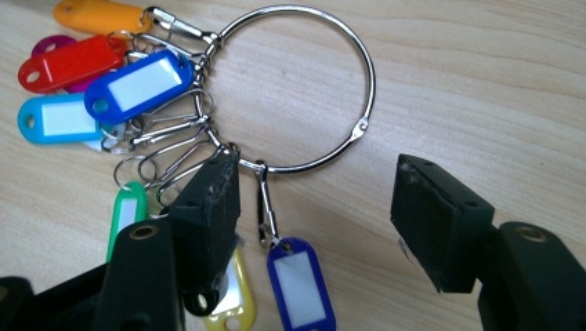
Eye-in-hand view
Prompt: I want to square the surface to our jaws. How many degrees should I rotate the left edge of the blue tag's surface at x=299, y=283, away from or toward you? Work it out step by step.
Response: Normal (right, down, forward): [0.03, -0.18, -0.98]
Line between the fingertips: [1.00, 0.01, 0.01]
Result: turn it 1° away from me

